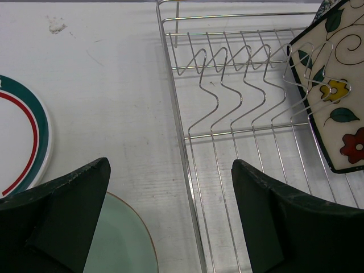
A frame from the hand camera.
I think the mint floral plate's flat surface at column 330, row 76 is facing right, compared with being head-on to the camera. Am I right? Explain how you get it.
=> Normal (right, down, forward): x=-0.83, y=-0.02, z=-0.55
Result: Nope
